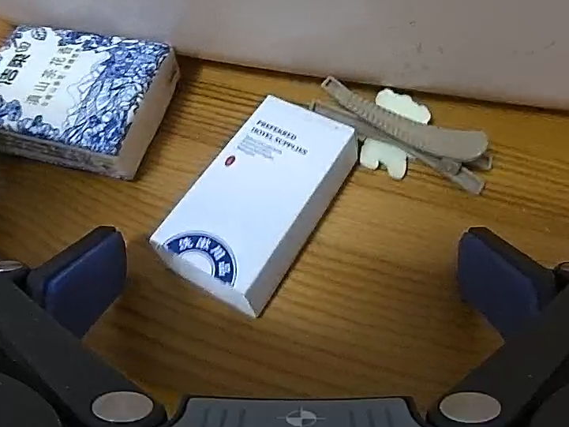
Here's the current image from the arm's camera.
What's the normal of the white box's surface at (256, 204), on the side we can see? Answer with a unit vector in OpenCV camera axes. x=-0.06, y=-0.47, z=-0.88
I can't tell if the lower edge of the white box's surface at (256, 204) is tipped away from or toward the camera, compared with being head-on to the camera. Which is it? toward
